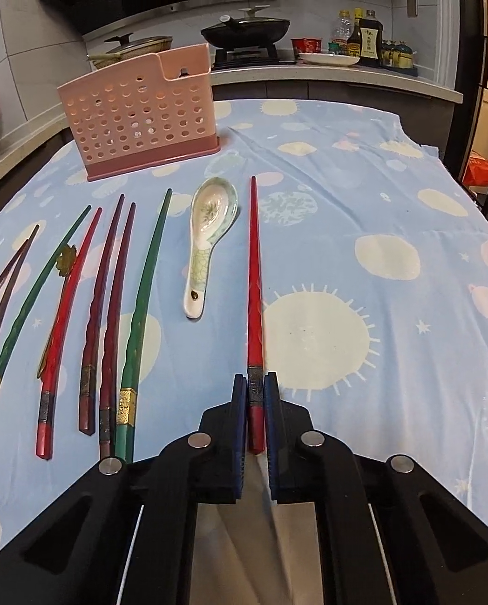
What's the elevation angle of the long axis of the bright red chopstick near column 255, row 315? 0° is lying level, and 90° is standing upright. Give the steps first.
Ends: upper column 254, row 176; lower column 256, row 454
Axis, lower to upper (right, down, forward): (0.02, -0.75, 0.66)
Up: (-0.10, -0.62, -0.78)
Result: 3°
